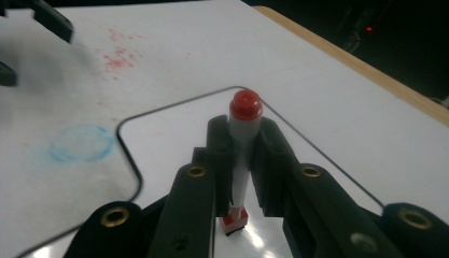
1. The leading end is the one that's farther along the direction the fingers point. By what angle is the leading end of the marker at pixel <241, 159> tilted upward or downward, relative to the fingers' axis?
71 degrees down
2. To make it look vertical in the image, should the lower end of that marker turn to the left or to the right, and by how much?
turn it 4 degrees right
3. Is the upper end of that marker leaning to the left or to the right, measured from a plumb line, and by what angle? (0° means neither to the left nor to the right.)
12 degrees left
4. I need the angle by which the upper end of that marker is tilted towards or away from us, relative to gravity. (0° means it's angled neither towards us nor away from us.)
5 degrees away
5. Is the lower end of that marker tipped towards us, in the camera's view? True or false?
false
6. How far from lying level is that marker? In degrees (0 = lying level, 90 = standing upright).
77 degrees
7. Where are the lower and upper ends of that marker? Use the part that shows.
<236, 235> and <246, 89>
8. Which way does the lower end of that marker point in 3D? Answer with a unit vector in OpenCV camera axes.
[0.00, 0.80, 0.60]
